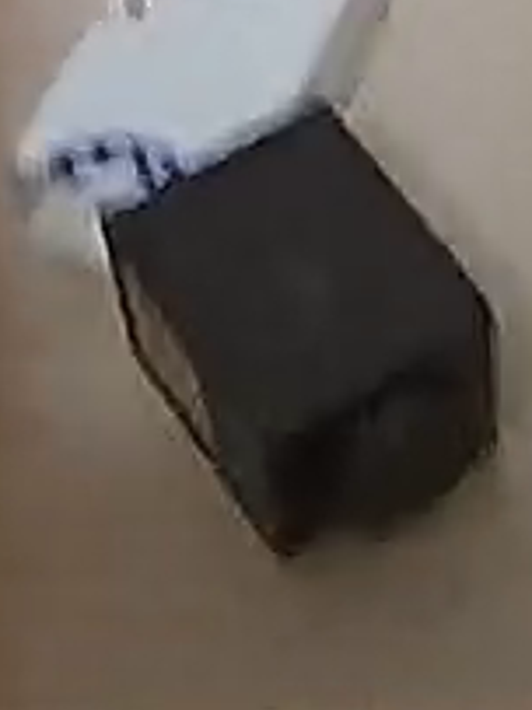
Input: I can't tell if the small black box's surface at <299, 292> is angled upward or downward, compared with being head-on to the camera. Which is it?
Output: Upward
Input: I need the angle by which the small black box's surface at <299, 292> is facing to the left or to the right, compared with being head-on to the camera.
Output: To the left by 12 degrees
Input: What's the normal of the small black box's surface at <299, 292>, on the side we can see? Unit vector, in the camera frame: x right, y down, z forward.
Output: [-0.18, -0.52, -0.83]
